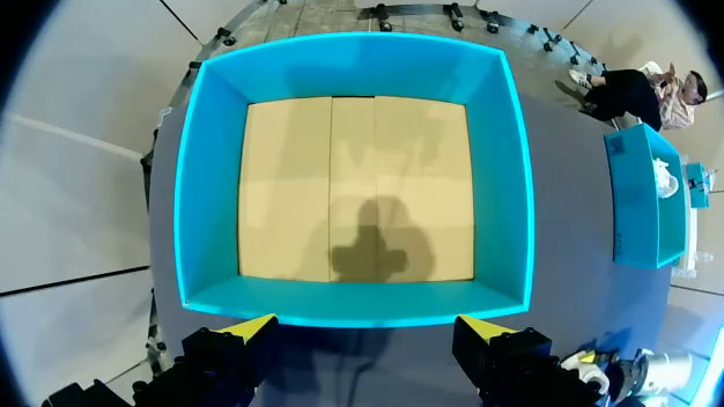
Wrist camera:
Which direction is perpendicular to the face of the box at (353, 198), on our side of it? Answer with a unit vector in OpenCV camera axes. (-0.02, -0.09, -1.00)
